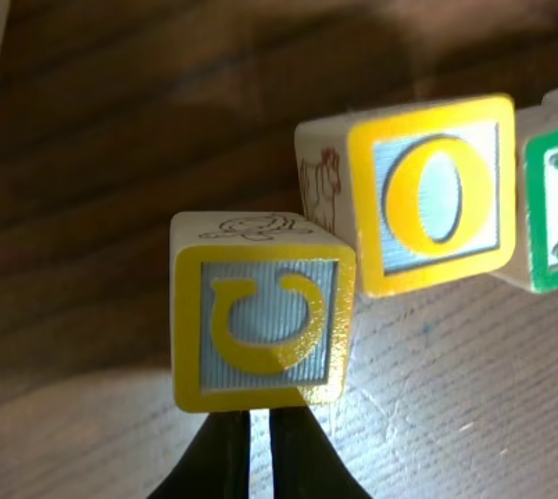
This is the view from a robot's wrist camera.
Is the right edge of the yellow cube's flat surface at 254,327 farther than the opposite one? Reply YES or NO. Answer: YES
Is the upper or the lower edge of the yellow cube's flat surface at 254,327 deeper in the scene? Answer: the lower edge
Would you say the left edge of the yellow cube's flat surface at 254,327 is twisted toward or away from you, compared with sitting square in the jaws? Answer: toward me
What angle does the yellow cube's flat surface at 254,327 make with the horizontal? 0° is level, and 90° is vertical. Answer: 3°
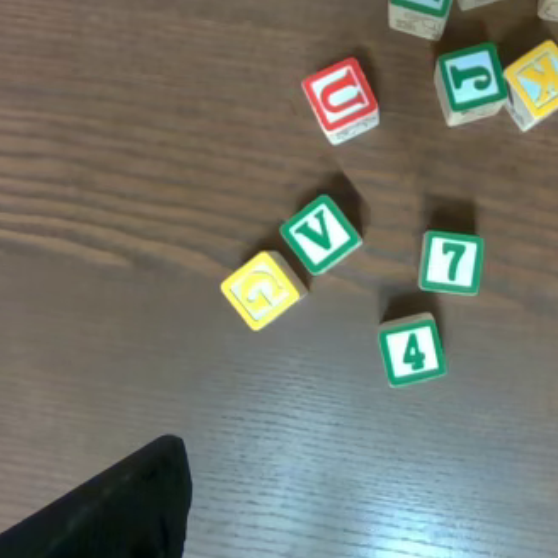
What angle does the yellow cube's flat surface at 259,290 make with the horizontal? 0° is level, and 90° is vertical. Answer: 1°
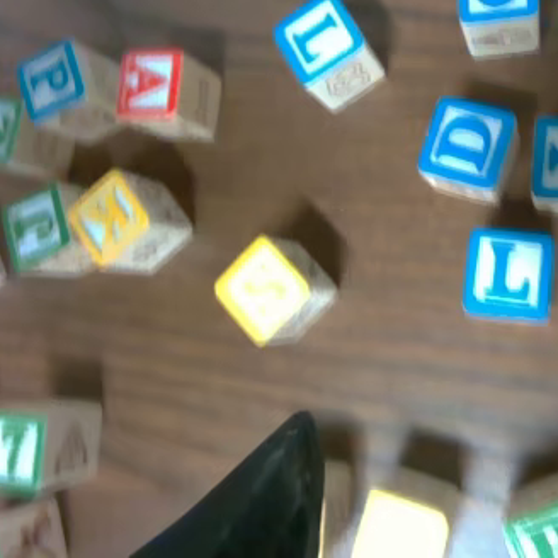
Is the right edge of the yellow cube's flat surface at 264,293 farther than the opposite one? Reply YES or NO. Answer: NO
